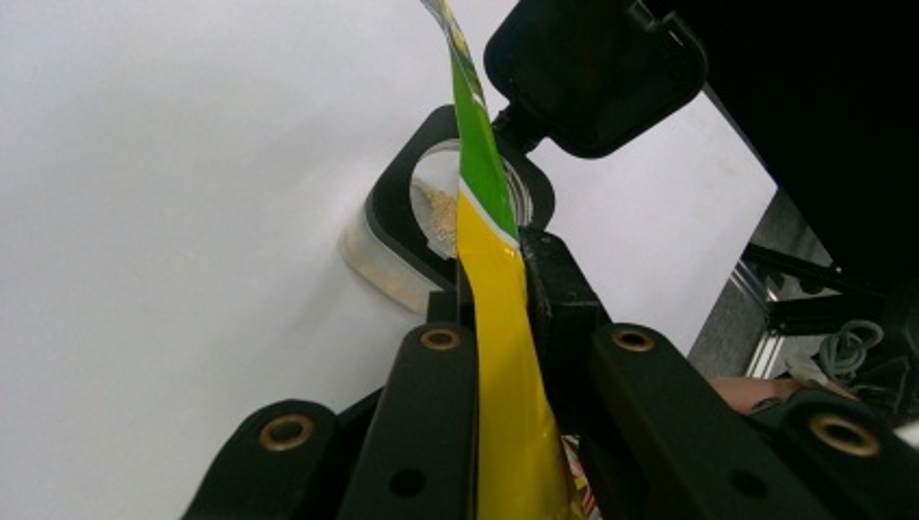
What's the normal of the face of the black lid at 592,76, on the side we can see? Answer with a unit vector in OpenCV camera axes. (-0.44, 0.70, -0.56)
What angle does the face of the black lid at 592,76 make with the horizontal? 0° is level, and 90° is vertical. 79 deg
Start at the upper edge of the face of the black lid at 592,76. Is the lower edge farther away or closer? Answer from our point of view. farther away
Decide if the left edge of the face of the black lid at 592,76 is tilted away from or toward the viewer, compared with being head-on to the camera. away
